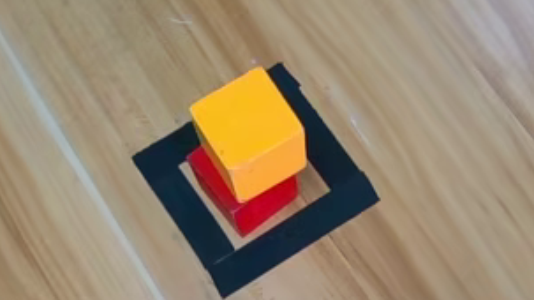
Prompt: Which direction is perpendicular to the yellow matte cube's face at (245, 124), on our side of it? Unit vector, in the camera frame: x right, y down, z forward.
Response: (-0.09, -0.47, -0.88)

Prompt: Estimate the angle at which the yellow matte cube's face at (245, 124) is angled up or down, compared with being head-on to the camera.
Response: up by 30°

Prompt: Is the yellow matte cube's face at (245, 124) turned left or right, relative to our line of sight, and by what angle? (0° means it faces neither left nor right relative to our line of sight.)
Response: left by 8°

